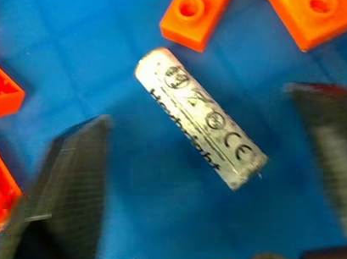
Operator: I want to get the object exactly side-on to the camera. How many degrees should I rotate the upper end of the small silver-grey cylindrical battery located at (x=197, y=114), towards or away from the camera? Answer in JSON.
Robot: {"turn": "towards", "degrees": 9}
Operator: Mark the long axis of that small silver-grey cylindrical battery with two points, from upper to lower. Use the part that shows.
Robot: (x=145, y=56) and (x=252, y=176)
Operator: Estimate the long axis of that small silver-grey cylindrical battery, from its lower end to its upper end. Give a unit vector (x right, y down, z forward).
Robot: [-0.64, -0.75, 0.16]
